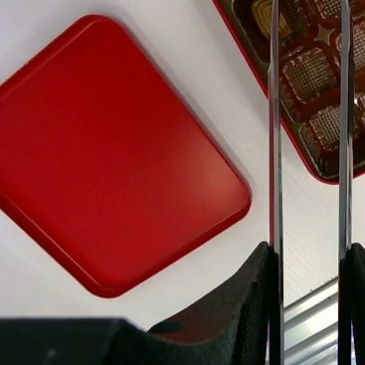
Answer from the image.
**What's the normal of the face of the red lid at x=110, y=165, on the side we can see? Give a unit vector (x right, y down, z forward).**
[-0.30, 0.36, -0.88]

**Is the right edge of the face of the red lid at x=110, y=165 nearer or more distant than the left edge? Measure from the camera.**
Nearer

